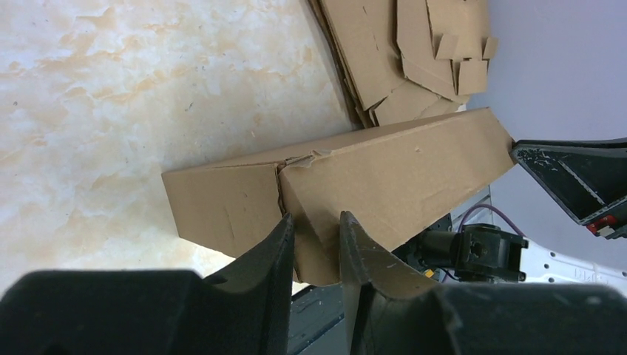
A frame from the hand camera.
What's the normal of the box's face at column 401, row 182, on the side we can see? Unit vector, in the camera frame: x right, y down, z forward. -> (0.53, -0.36, -0.77)
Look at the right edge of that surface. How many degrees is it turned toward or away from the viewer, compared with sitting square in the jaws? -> 32° away from the viewer.
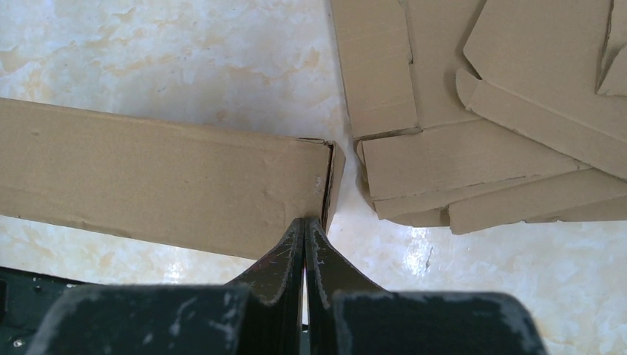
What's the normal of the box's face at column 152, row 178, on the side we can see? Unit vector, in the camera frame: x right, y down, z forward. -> (-0.10, -0.01, -0.99)
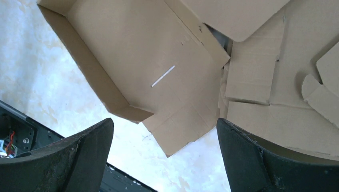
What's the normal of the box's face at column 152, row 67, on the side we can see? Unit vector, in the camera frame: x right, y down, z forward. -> (-0.30, 0.06, -0.95)
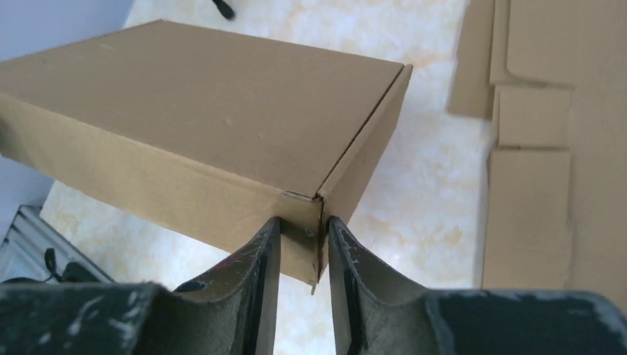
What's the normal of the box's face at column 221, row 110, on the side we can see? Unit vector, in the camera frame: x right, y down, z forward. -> (0.04, -0.75, -0.66)
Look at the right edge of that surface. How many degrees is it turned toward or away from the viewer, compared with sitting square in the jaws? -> 1° away from the viewer.
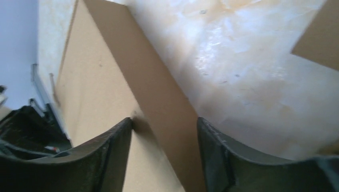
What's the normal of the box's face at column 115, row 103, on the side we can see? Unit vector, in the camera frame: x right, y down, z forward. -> (-0.67, 0.13, -0.73)
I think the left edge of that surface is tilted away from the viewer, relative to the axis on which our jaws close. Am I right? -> Yes.
